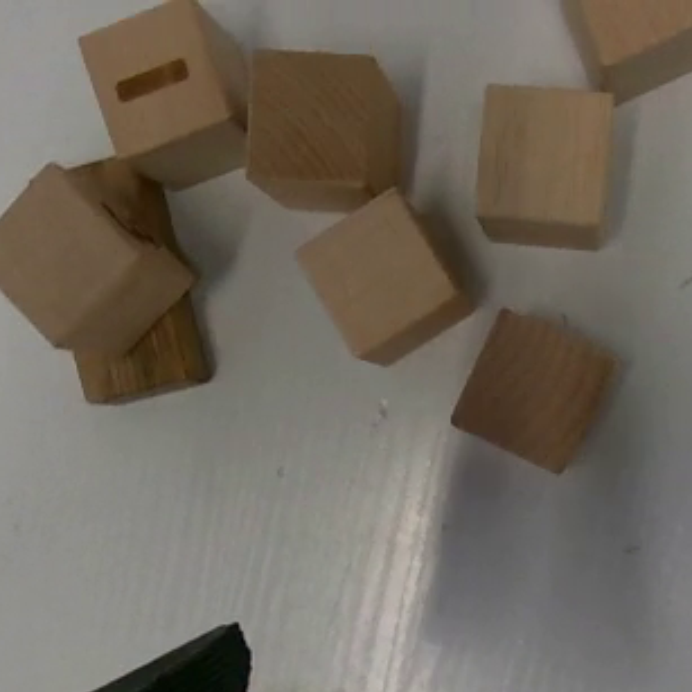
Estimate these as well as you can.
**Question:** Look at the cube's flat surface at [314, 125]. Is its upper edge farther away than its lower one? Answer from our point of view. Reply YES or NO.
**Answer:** YES

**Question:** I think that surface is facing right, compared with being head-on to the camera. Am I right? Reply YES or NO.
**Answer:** NO

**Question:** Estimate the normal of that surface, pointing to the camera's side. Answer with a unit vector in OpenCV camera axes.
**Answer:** x=-0.16, y=-0.13, z=-0.98

